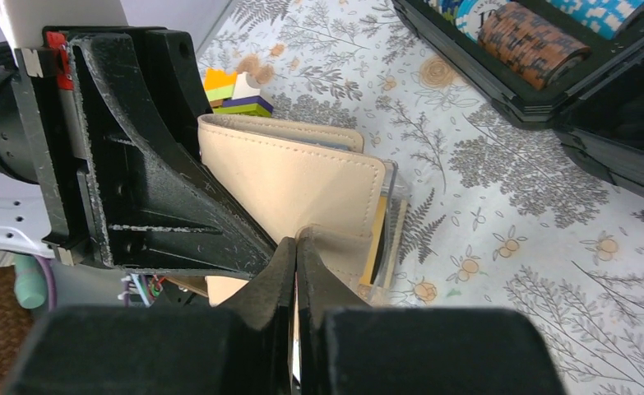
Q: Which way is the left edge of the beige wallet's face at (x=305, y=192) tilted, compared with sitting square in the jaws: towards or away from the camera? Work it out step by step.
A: Normal (right, down, forward): (-0.27, 0.43, -0.86)
Line between the fingertips: (1.00, -0.01, 0.06)
Result: away from the camera
